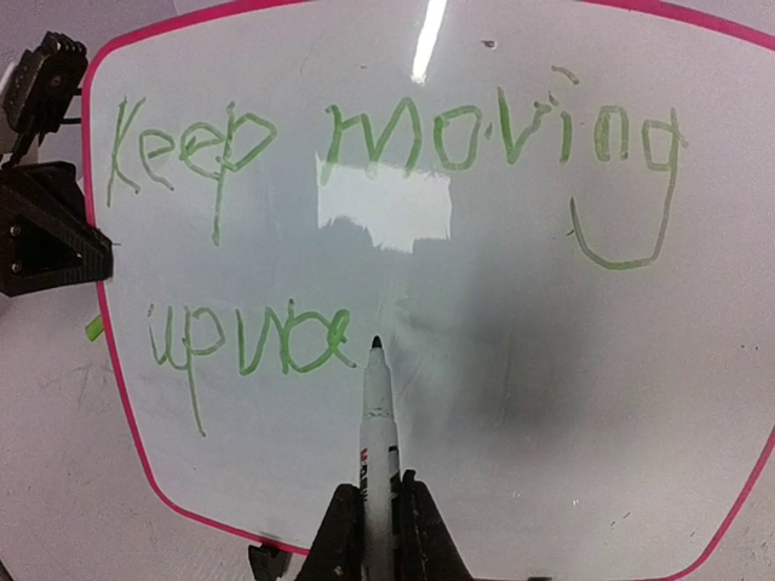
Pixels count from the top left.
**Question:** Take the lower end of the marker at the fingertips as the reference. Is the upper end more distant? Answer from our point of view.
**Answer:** Yes.

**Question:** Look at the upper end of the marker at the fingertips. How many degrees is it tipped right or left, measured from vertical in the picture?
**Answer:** Left by 2 degrees.

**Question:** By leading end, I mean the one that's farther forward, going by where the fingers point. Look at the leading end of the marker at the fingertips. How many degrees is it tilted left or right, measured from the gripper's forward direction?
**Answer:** Left by 1 degree.

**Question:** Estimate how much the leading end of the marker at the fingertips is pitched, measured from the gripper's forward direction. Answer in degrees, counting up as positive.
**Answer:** 2

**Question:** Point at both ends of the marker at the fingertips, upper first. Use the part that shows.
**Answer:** (375, 337) and (382, 580)

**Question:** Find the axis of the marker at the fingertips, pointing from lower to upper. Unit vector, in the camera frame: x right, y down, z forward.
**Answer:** x=-0.04, y=-0.47, z=0.88

